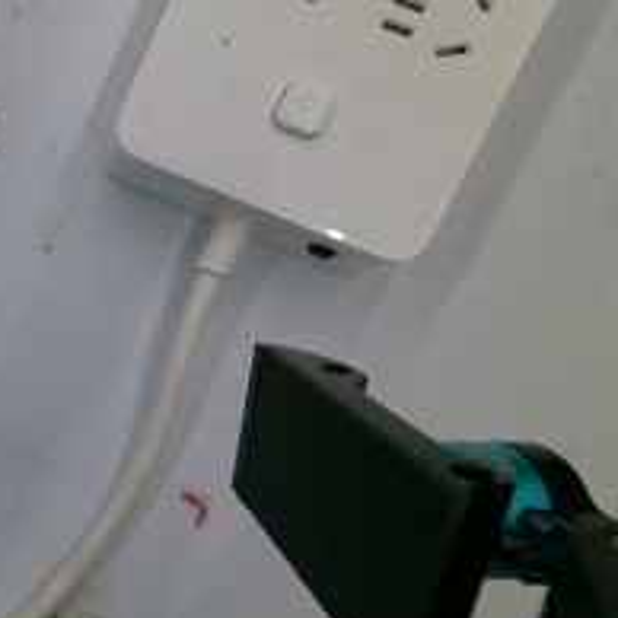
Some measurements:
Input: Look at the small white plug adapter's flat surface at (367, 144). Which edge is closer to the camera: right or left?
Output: left
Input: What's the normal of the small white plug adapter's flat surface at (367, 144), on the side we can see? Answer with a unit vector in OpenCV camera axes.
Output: (0.34, -0.05, -0.94)
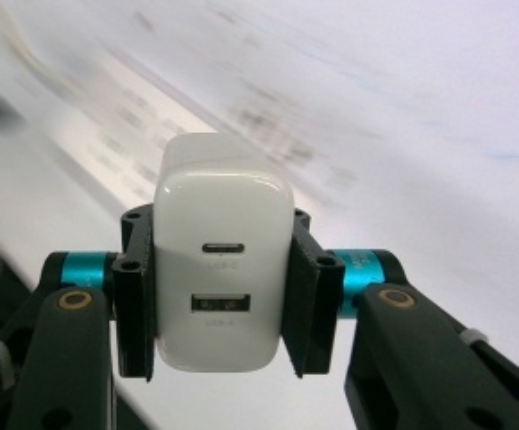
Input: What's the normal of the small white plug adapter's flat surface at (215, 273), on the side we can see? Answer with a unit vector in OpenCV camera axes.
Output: (0.19, 0.30, -0.93)
